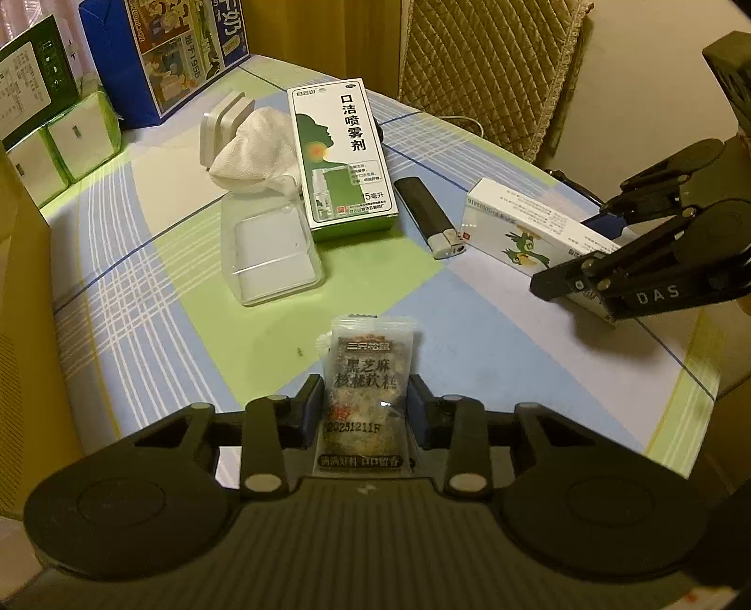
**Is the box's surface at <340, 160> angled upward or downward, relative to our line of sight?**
Upward.

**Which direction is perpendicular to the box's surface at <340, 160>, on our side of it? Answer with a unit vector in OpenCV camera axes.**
(0.11, -0.10, -0.99)

